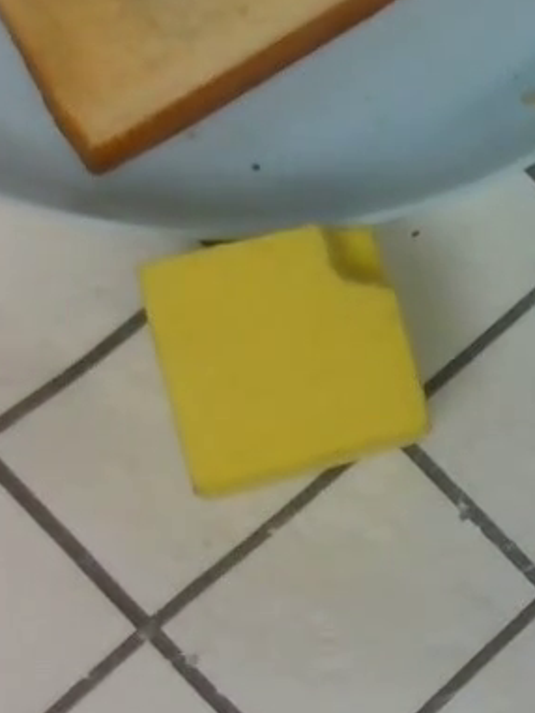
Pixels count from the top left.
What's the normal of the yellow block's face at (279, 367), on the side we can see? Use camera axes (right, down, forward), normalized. [-0.03, -0.12, -0.99]
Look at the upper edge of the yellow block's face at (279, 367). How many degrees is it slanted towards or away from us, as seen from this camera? Away from us by 6 deg.
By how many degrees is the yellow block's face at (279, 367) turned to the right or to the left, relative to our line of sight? To the left by 1 deg.
